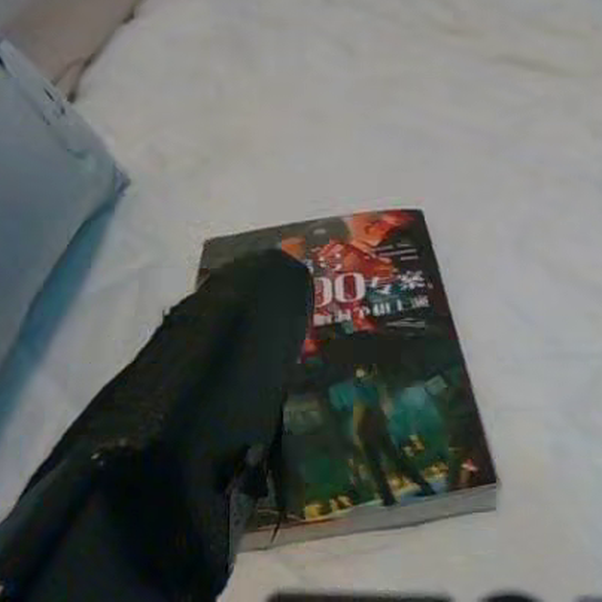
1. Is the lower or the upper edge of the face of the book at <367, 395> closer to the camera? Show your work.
Normal (right, down, forward): [-0.18, -0.71, -0.68]
Result: lower
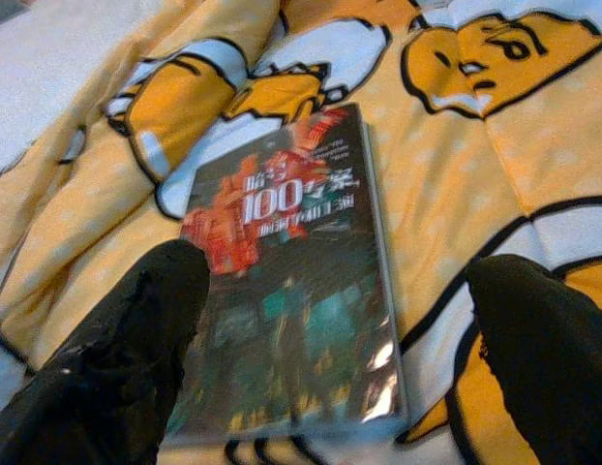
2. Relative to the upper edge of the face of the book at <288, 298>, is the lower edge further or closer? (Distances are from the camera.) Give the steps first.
Normal (right, down, forward): [-0.46, -0.53, -0.71]
Result: closer
